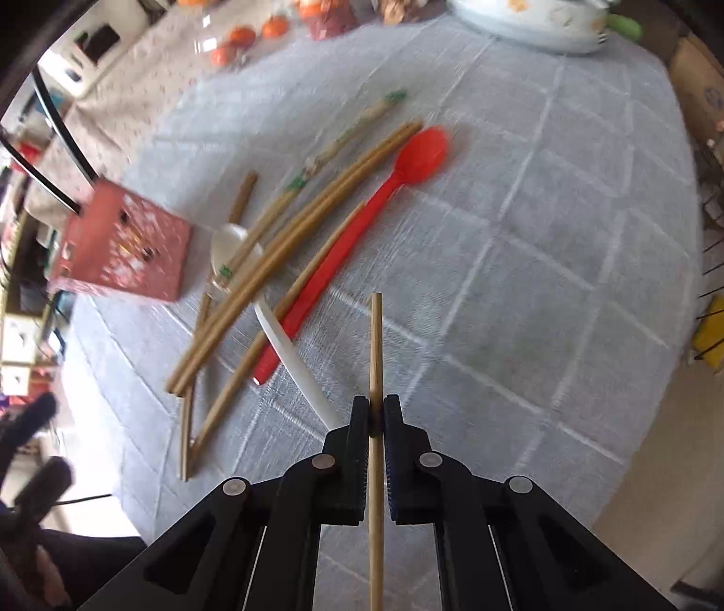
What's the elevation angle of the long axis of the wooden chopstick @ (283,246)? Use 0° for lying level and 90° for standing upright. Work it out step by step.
Ends: upper (421,121); lower (172,395)
Axis, lower to upper (right, down, forward): [0.69, -0.72, -0.04]
Up: [-0.28, -0.18, -0.94]
Result: 1°

